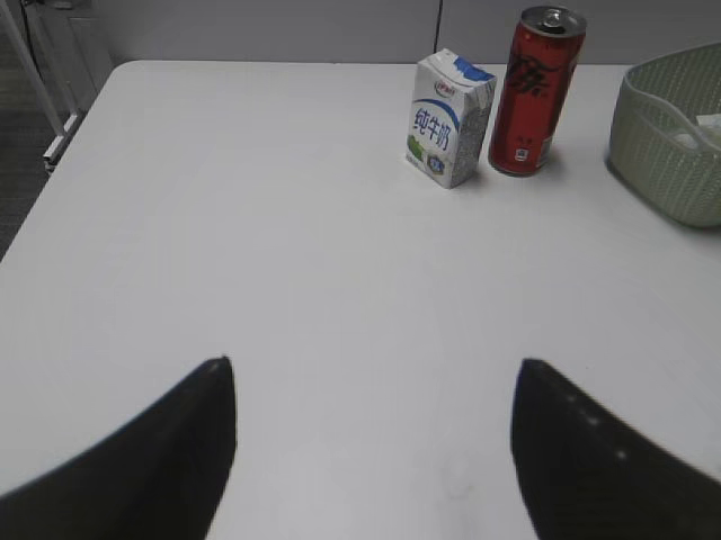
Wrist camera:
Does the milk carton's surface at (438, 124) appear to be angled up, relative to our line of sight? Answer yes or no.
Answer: no
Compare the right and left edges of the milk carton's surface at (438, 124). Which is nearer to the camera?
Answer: the right edge
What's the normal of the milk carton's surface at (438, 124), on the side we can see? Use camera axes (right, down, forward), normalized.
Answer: [-0.78, 0.46, -0.42]
